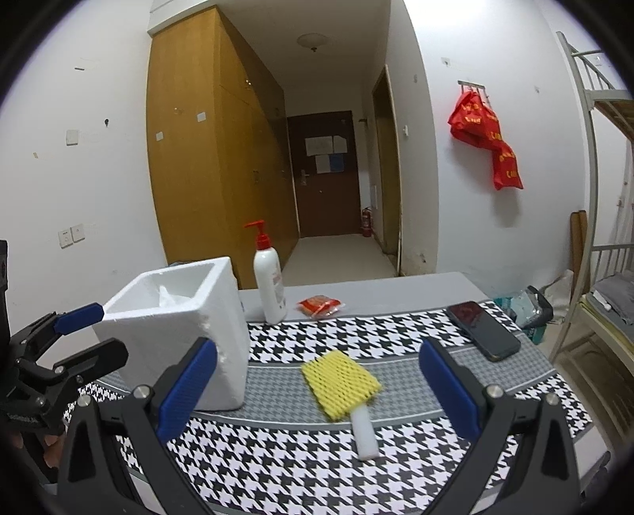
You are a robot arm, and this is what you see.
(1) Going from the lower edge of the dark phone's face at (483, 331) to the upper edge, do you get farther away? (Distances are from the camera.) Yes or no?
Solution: yes
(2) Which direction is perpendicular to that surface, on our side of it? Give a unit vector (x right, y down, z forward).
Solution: x=-0.13, y=-0.93, z=-0.33
